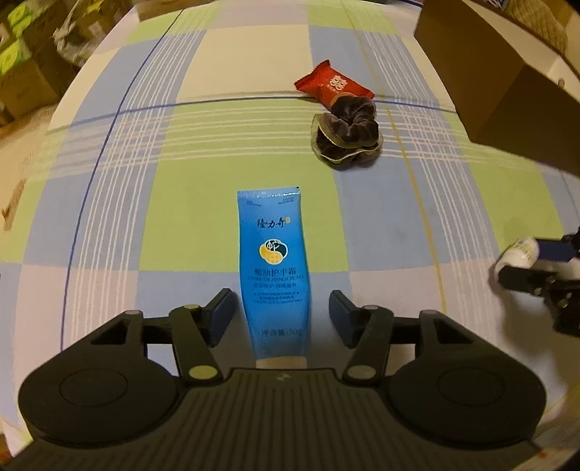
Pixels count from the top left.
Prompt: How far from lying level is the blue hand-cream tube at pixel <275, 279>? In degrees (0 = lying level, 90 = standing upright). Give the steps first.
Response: Ends: lower <282, 369>; upper <269, 188>
Axis, upper to lower (right, down, forward): [0.08, 0.98, -0.20]
Up: [0.04, -0.35, -0.93]
Result: 9°.

